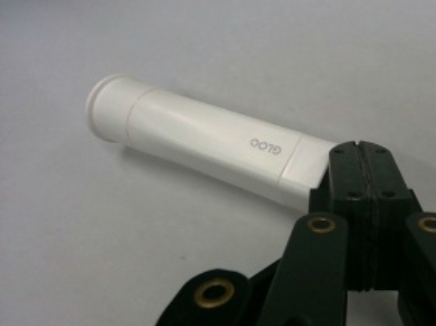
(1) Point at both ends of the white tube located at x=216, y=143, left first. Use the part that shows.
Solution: x=88, y=99 and x=322, y=179
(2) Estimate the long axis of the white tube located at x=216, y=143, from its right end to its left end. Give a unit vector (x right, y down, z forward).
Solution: (-0.82, -0.31, 0.47)
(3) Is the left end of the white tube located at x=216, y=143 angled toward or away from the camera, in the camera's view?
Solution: away from the camera
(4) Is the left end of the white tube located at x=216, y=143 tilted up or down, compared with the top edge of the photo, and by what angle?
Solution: 19 deg up
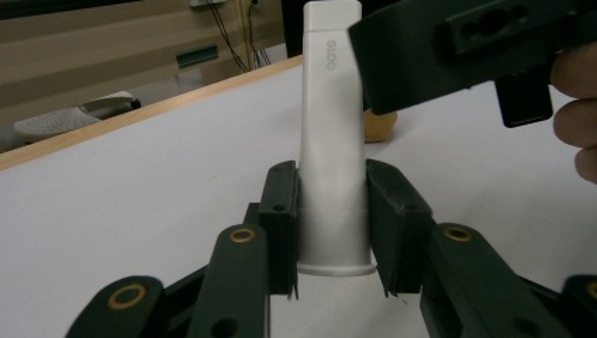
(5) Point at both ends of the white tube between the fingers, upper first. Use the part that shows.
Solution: x=327, y=0 and x=338, y=275
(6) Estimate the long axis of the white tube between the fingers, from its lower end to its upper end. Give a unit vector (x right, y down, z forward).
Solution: (-0.02, -0.98, 0.20)
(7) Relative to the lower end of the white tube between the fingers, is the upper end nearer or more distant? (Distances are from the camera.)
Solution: more distant
